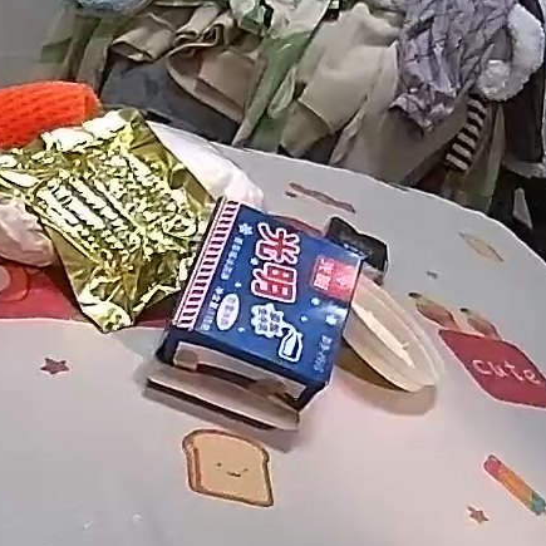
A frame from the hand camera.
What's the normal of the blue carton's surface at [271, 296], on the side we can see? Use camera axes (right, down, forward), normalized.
[0.27, -0.52, -0.81]

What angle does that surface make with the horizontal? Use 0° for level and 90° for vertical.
30°

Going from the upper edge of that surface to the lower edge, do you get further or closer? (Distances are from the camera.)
closer

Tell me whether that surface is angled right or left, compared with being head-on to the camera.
right

